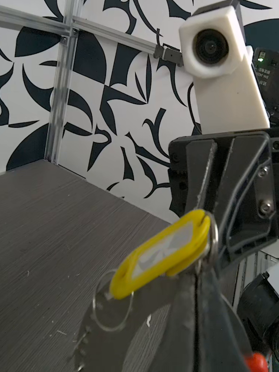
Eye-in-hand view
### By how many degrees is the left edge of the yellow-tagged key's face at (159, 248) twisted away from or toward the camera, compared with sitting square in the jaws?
Away from the camera by 30°

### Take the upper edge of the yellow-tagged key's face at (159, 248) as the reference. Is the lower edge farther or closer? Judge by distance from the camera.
Closer

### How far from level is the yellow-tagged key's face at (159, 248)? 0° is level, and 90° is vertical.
47°

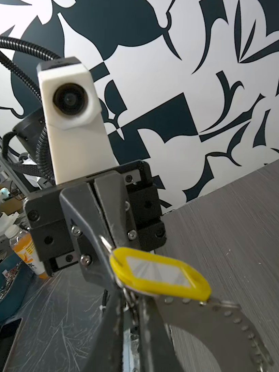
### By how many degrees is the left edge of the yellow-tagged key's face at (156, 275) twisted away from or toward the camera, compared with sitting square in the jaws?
Toward the camera by 20°

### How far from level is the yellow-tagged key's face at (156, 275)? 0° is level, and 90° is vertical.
48°

